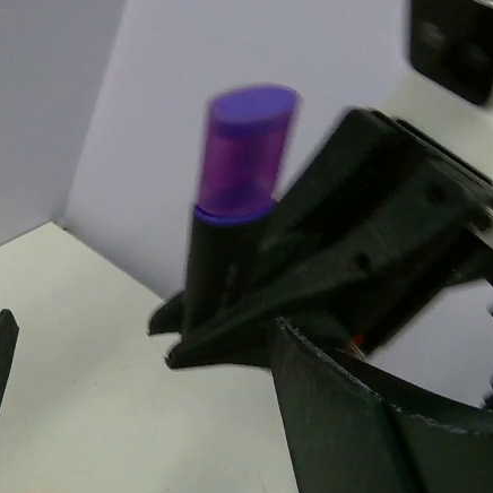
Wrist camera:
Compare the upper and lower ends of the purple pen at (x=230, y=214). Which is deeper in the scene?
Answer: the lower end
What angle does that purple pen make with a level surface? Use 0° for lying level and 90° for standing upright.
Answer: 69 deg
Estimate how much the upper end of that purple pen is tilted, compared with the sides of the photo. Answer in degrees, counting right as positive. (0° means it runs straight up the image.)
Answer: 13
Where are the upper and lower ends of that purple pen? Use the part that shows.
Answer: (x=261, y=82) and (x=202, y=336)
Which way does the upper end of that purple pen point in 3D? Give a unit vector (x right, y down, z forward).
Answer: [0.19, -0.69, -0.70]
